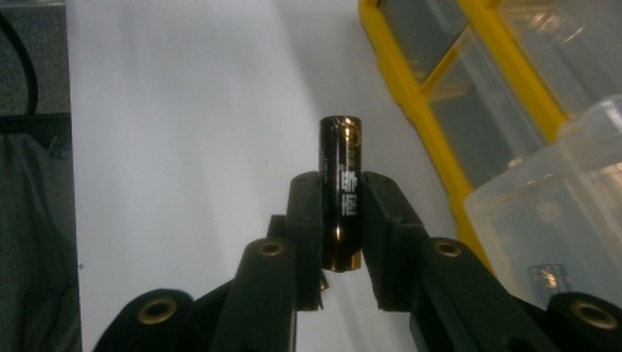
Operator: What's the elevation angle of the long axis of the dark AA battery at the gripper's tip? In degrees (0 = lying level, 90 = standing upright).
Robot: 13 degrees
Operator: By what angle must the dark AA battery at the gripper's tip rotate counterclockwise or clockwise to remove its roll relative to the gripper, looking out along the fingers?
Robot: turn it CCW by 1 degree
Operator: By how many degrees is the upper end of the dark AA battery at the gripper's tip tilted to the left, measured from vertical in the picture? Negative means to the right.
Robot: 0
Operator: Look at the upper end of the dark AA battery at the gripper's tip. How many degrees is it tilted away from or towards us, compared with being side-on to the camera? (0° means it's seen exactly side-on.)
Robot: away by 9 degrees
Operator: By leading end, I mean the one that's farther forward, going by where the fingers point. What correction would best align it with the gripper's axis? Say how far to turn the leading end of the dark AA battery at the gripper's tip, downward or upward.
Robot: turn it down by 61 degrees
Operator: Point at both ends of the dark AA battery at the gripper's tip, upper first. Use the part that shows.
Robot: (342, 116) and (342, 270)
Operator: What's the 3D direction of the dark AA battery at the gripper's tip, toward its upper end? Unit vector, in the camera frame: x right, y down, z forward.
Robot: x=0.02, y=-0.98, z=0.20
